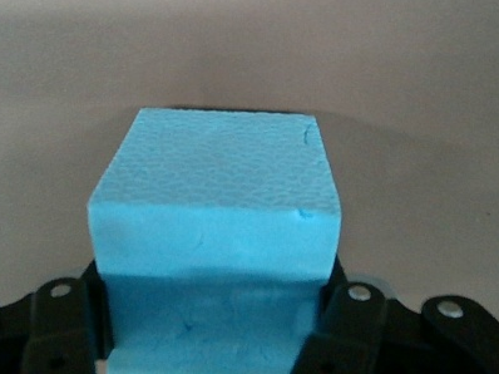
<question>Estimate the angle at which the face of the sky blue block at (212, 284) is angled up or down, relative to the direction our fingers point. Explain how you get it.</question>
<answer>Normal (right, down, forward): x=0.02, y=0.56, z=-0.83
Fingers: x=0.01, y=-0.30, z=0.95
Result: down by 16 deg</answer>
